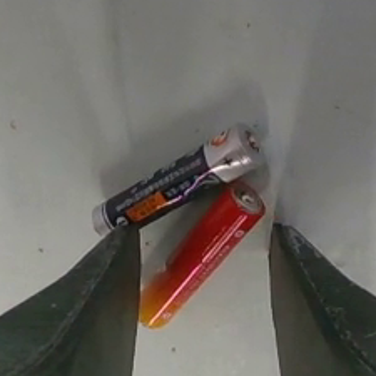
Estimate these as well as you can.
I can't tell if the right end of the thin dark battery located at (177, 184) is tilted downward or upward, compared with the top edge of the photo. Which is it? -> up
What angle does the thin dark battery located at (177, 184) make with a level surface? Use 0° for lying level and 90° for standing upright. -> 5 degrees
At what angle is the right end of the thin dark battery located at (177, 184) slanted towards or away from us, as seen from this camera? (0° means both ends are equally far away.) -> towards by 23 degrees
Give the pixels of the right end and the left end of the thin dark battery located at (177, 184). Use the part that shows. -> (258, 141) and (94, 226)
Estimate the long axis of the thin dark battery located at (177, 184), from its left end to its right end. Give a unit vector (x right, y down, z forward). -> (0.82, -0.42, -0.38)
